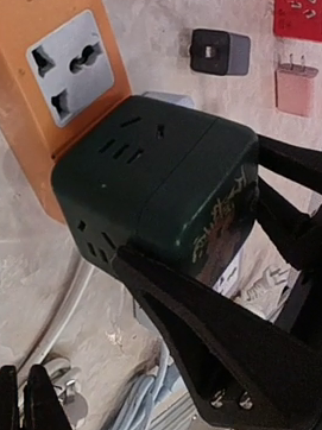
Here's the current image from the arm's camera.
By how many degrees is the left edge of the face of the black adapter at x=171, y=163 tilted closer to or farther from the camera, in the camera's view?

Farther by 8 deg.

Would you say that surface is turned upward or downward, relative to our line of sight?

Up.

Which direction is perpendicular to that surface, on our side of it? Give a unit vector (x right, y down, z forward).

(-0.10, -0.59, -0.80)

